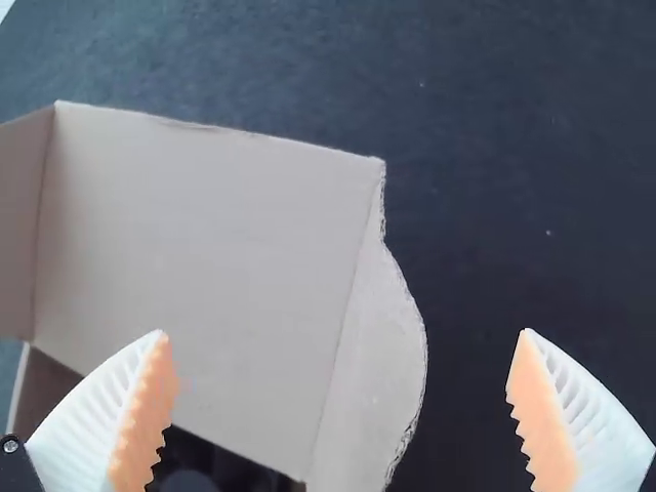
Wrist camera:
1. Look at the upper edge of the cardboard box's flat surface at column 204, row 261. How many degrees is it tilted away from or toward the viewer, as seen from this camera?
7 degrees toward the viewer.
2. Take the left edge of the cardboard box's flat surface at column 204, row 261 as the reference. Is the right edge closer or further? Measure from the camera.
Closer.
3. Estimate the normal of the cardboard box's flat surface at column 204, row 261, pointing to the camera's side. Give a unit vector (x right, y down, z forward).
[-0.34, 0.07, -0.94]
